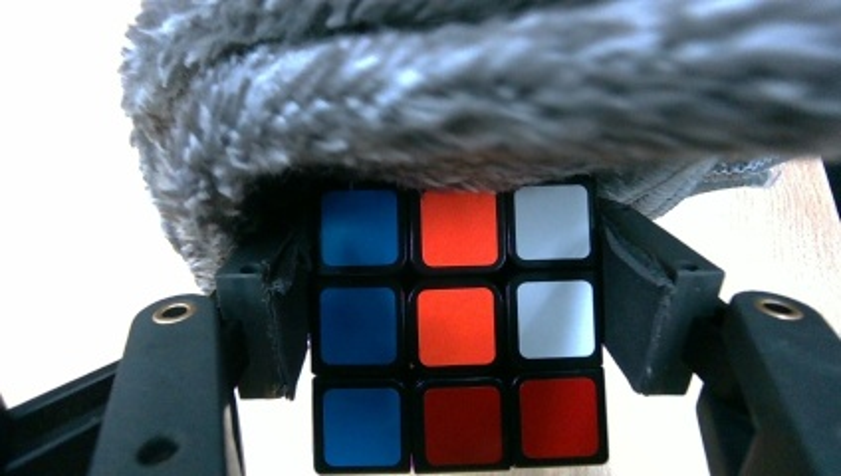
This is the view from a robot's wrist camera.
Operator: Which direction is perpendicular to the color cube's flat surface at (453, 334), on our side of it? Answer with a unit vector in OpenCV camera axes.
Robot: [-0.02, -0.07, -1.00]
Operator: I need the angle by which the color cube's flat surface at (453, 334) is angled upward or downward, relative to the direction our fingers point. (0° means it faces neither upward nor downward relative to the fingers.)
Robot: upward by 21°
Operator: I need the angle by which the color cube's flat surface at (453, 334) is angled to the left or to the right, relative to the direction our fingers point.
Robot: to the left by 1°
